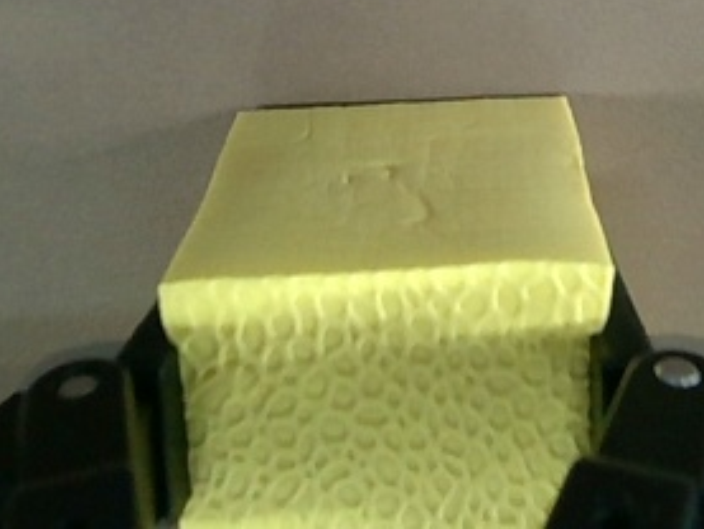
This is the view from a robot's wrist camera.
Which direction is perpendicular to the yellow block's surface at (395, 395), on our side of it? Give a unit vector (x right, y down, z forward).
(-0.06, 0.41, -0.91)

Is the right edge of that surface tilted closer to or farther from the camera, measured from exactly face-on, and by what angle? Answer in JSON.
{"direction": "closer", "degrees": 1}

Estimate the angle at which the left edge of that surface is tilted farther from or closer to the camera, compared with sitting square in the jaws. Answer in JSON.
{"direction": "closer", "degrees": 2}

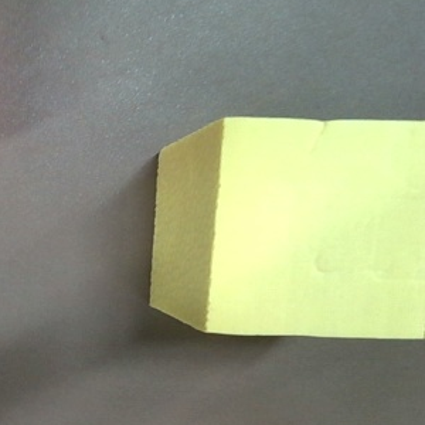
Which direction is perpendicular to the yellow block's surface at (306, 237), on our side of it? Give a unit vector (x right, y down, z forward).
(0.33, -0.01, -0.94)

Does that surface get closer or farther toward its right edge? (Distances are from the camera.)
Farther

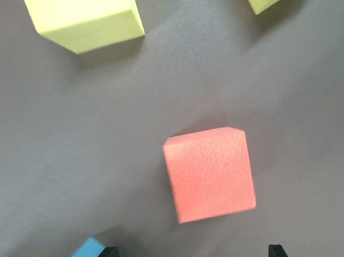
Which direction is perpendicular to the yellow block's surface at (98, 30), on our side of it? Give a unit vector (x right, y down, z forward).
(0.28, 0.96, 0.02)

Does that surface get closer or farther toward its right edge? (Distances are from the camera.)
Farther

